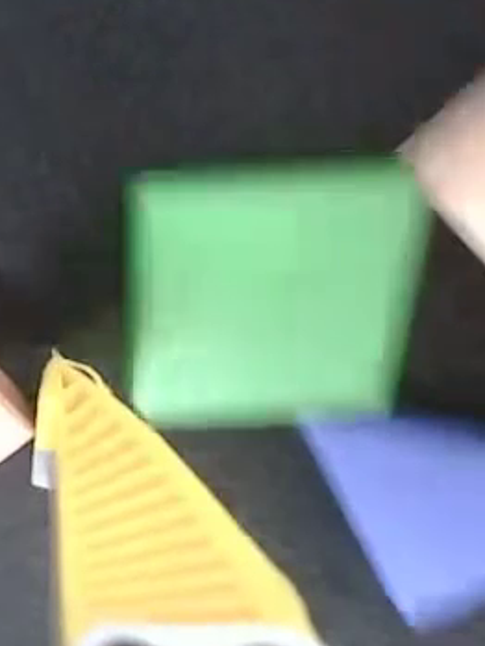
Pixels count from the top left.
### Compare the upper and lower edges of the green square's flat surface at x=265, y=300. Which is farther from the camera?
lower

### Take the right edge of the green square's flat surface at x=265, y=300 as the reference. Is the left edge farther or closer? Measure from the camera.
closer

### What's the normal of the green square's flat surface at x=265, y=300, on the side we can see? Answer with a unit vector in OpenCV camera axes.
x=0.30, y=0.47, z=-0.83

